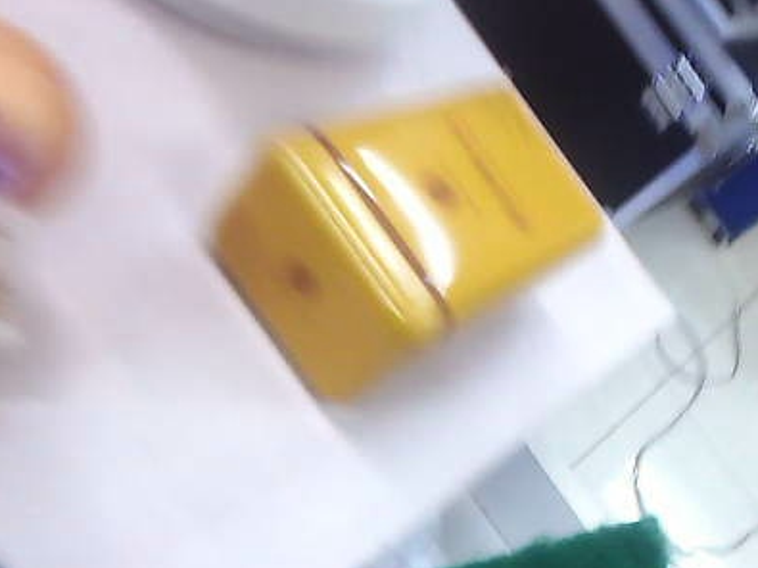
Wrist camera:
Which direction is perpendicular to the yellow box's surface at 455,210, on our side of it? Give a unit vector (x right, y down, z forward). [0.50, -0.51, -0.70]
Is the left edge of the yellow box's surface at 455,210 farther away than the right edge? no
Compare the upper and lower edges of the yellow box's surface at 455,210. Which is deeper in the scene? upper
